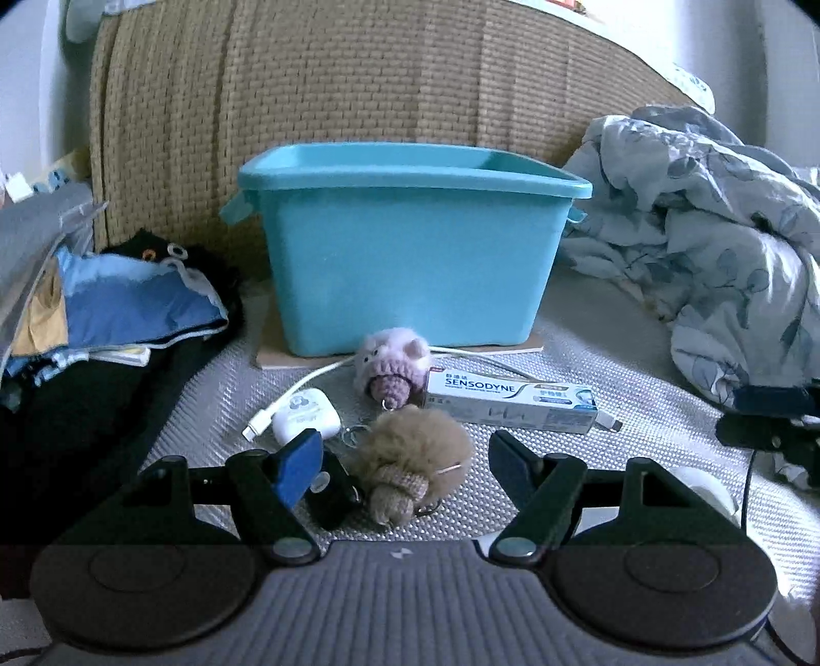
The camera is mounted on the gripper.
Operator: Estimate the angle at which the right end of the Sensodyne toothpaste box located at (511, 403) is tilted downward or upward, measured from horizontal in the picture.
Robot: Down by 8°.
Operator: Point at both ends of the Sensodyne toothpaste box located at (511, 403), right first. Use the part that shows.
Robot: (597, 415) and (425, 390)
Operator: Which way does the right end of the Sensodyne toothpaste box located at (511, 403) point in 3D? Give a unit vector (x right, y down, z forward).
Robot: (0.98, 0.16, -0.08)
